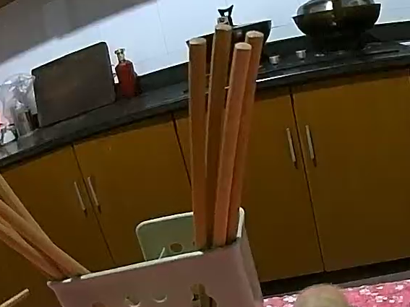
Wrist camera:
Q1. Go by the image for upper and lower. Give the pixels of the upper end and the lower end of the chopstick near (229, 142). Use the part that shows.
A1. (245, 42) and (217, 244)

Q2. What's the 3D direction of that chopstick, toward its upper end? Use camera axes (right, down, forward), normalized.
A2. (0.06, -0.79, -0.61)

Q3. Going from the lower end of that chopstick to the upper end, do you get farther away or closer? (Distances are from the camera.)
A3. closer

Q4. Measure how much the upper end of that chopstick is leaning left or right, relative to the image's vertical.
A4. 8° right

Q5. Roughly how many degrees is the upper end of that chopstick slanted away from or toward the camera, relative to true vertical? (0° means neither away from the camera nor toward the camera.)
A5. 26° toward the camera

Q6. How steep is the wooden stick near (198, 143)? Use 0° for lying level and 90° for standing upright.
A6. 64°

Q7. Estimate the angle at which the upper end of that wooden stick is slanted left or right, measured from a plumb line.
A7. 12° right

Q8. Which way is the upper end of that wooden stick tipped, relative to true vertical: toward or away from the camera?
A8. toward the camera

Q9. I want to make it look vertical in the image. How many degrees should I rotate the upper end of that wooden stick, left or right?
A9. 0°

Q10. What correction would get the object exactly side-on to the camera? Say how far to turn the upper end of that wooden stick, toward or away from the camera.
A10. turn it 36° away from the camera

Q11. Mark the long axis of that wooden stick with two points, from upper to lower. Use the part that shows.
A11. (200, 37) and (201, 249)

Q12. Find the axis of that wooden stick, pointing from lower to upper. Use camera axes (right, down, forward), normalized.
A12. (-0.01, -0.82, -0.58)

